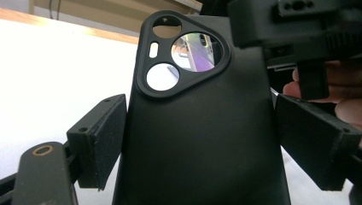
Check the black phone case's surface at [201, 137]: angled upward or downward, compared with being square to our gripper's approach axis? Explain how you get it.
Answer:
Normal (right, down, forward): (-0.01, -0.35, -0.94)
Fingers: (0.00, -0.30, 0.95)
Result: Up.
